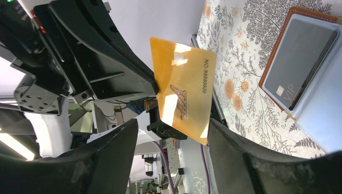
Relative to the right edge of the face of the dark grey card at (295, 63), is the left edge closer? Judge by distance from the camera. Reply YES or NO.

NO

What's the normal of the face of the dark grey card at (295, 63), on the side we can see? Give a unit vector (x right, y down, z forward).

x=-0.99, y=0.03, z=-0.14

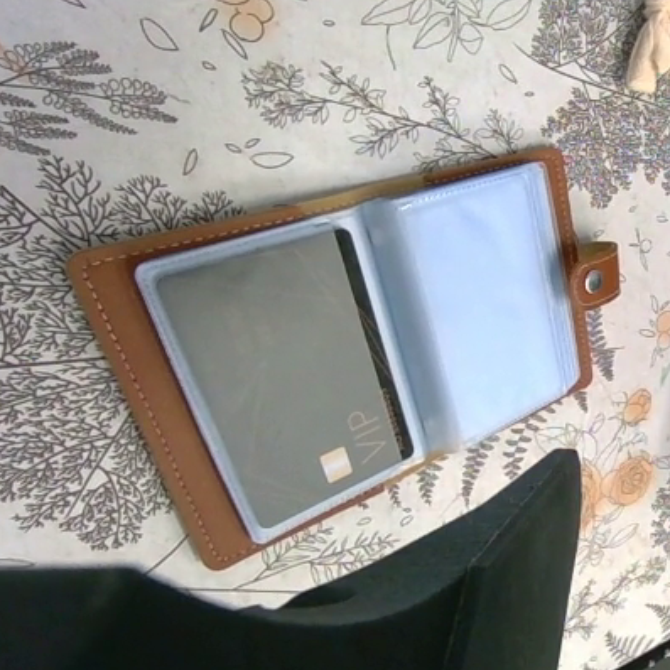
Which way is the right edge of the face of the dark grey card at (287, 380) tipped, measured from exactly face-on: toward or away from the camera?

Away

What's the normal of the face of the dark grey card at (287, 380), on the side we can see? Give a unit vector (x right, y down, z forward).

x=0.35, y=0.23, z=-0.91

